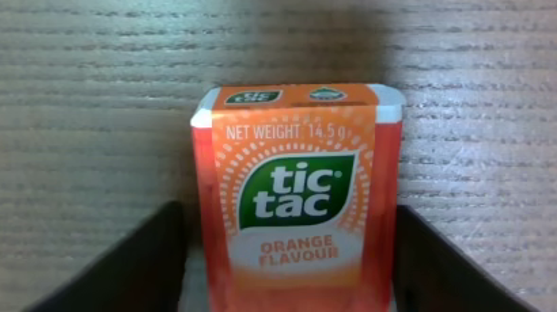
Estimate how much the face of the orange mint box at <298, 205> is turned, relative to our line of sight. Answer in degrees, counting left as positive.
-4
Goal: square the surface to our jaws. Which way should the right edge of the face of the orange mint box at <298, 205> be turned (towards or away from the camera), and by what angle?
Turn it towards the camera by 5°
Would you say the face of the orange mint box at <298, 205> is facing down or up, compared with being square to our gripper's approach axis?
Up
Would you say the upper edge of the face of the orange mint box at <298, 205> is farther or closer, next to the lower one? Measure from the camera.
Closer
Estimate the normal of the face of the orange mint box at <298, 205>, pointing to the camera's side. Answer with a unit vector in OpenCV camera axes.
[0.02, 0.39, -0.92]
